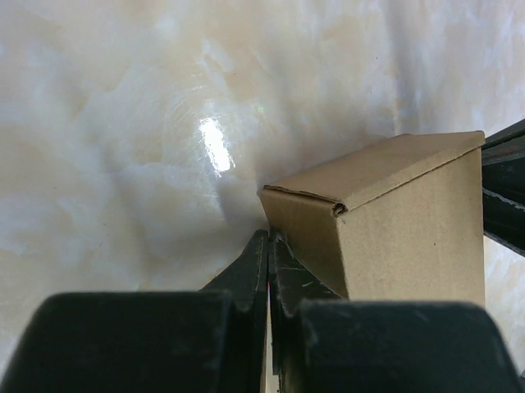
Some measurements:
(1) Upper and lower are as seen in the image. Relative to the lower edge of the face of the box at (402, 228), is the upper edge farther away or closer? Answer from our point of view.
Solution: closer
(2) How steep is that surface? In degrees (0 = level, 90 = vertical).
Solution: 1°
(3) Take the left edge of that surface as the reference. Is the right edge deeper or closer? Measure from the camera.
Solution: deeper
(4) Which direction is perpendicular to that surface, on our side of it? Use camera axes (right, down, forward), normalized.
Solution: x=0.50, y=0.13, z=-0.86
